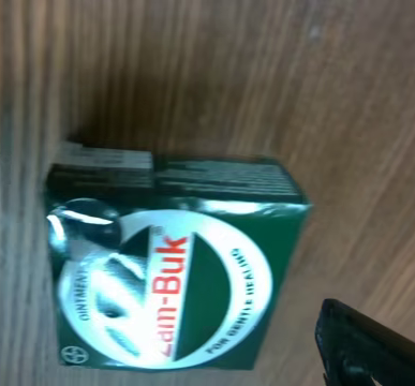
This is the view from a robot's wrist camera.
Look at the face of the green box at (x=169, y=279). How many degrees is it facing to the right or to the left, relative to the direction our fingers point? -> 0°
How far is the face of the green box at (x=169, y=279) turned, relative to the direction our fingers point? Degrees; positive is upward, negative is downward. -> -1
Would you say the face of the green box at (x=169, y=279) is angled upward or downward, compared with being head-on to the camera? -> Down
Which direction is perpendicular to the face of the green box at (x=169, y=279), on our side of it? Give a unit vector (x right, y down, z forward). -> [0.14, 0.45, -0.88]
